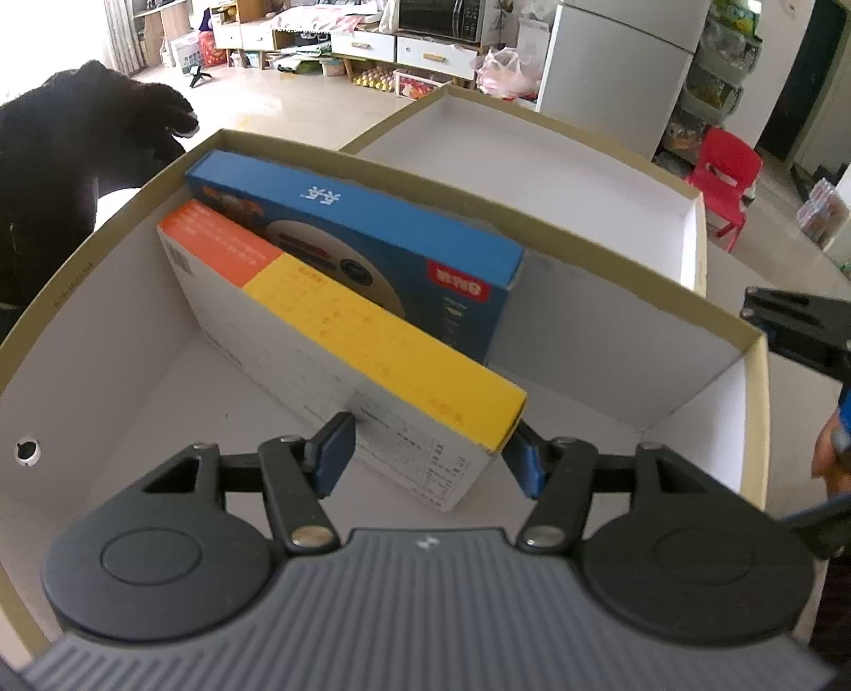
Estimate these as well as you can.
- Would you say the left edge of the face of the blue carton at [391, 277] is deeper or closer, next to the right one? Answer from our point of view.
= Deeper
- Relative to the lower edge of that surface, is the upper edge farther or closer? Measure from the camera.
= Closer
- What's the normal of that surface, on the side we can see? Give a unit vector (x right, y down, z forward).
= (-0.45, 0.73, -0.52)
